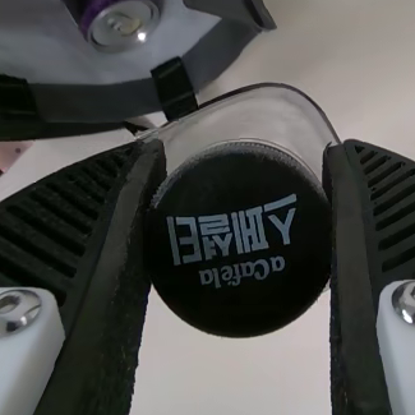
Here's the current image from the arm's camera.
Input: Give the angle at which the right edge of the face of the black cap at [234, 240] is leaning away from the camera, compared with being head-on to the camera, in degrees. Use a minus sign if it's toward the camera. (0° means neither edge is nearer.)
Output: -4
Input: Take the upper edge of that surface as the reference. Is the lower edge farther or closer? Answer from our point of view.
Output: Farther
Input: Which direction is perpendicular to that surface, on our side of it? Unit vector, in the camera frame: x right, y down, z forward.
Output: [-0.12, 0.17, -0.98]
